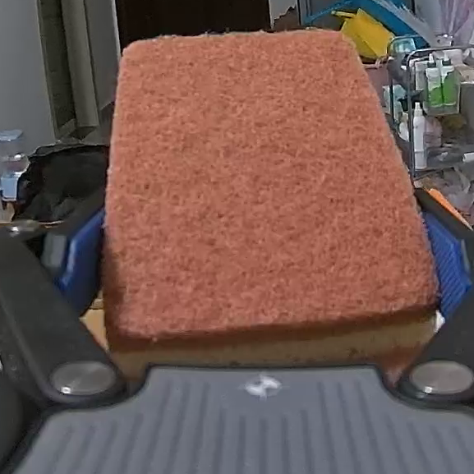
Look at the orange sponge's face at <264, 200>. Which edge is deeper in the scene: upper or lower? The upper edge.
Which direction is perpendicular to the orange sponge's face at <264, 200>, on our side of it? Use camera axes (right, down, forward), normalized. (-0.03, -0.58, -0.81)
